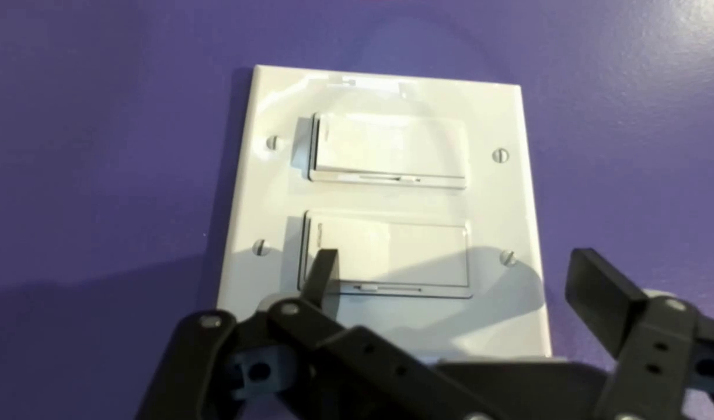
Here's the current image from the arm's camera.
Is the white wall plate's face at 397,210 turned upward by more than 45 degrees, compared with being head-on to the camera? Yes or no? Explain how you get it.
Normal (right, down, forward): x=0.02, y=-0.36, z=-0.93
Result: No.
